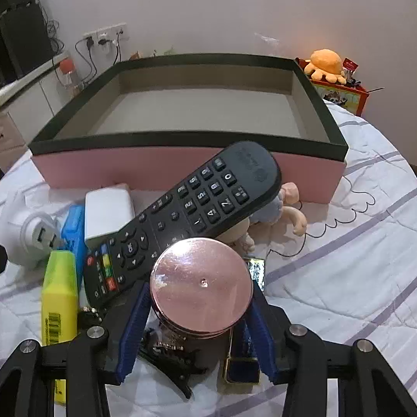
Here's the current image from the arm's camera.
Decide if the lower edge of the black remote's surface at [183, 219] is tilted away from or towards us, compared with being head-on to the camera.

towards us

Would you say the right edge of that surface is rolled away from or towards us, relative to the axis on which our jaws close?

towards us

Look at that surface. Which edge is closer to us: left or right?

the right edge

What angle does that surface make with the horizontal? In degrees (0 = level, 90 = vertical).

25°

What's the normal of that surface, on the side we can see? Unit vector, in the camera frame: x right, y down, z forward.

[-0.39, -0.40, -0.83]

